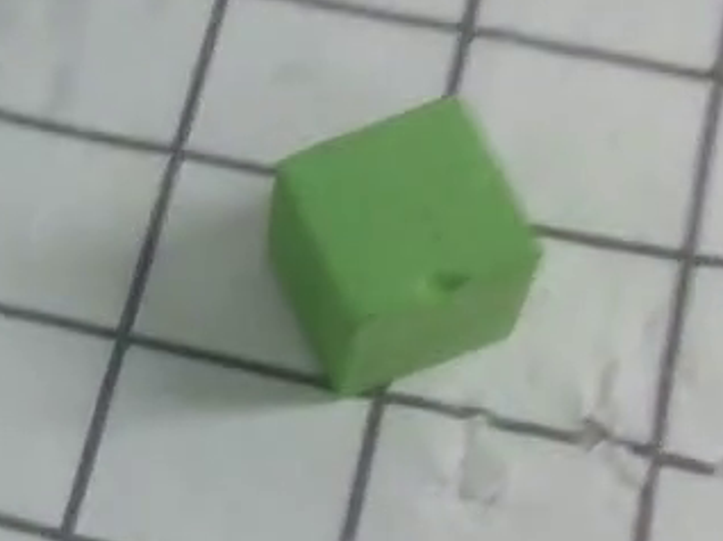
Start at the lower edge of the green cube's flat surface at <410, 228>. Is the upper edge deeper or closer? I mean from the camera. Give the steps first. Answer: Normal (right, down, forward): x=0.07, y=-0.41, z=-0.91
Result: deeper
